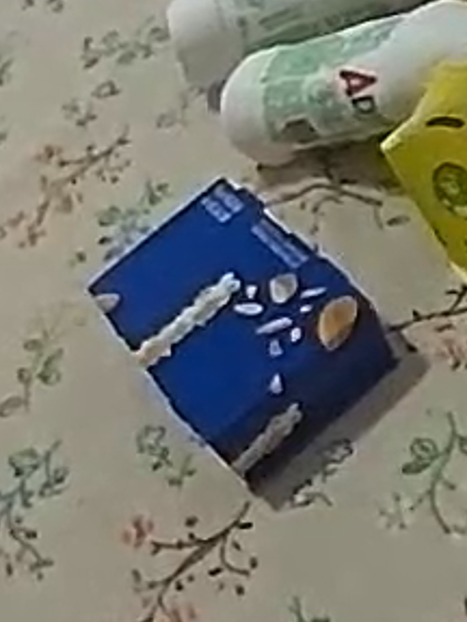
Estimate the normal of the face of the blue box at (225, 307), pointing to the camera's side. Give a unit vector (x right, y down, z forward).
x=-0.40, y=-0.67, z=-0.63
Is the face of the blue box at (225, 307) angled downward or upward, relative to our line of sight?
up
